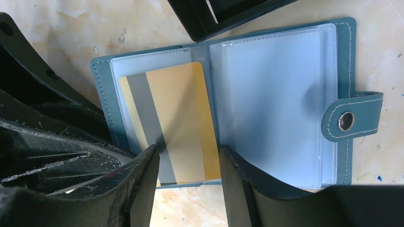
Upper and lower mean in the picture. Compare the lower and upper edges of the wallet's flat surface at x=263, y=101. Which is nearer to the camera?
upper
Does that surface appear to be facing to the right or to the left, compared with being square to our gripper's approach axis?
left
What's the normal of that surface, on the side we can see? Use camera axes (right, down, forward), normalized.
x=-0.12, y=0.23, z=-0.97
